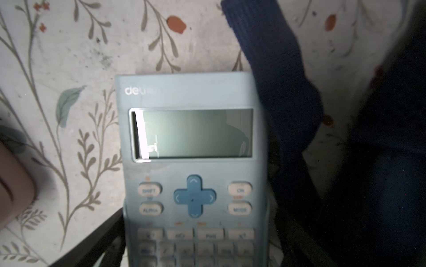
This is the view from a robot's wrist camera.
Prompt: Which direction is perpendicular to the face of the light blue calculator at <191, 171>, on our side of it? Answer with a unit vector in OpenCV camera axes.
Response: x=0.02, y=0.15, z=-0.99

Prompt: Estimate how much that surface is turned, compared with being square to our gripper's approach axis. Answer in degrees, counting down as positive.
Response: -19

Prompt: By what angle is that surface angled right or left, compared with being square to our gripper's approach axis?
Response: 2° left

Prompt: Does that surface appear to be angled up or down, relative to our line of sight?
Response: Down

